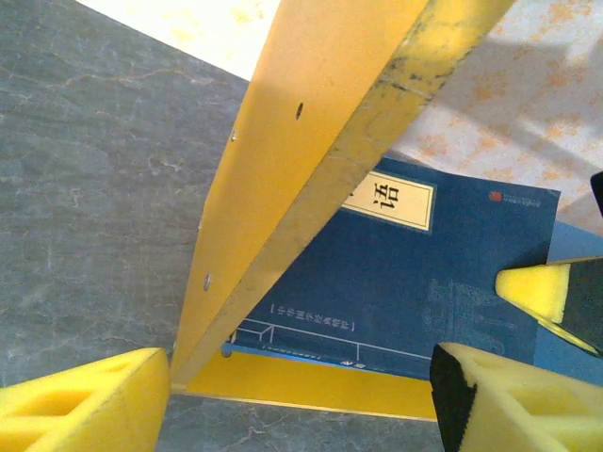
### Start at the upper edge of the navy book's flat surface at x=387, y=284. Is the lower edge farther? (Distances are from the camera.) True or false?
false

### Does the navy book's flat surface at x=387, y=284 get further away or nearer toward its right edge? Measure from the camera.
further away

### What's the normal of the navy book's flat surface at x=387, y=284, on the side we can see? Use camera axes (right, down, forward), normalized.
[0.25, -0.30, -0.92]

